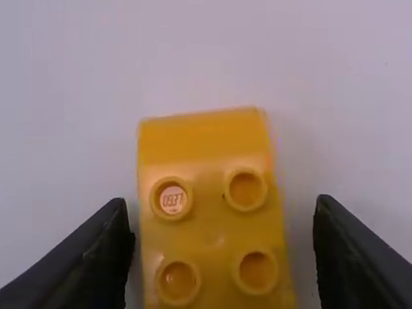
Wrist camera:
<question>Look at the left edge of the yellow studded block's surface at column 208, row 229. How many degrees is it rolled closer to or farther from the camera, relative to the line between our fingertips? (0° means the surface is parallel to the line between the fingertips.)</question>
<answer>closer by 1°</answer>
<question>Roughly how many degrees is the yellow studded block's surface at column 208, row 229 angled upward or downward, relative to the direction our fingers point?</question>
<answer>up by 44°</answer>
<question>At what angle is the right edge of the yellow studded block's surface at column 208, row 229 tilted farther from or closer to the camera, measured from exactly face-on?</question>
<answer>closer by 1°</answer>
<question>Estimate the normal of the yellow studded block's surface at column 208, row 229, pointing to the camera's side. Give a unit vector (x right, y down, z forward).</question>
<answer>(-0.02, -0.12, -0.99)</answer>
